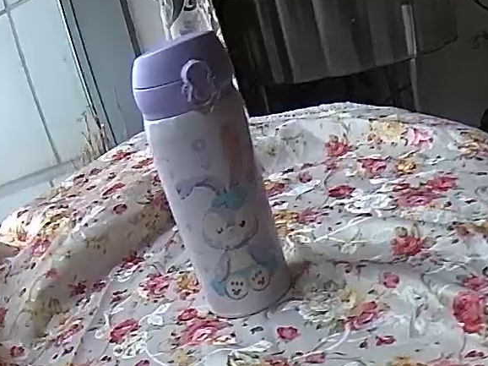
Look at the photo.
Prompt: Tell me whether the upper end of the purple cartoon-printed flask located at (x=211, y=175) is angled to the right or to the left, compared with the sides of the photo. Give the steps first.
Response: Ends: upper (x=175, y=39); lower (x=254, y=312)
Result: to the left

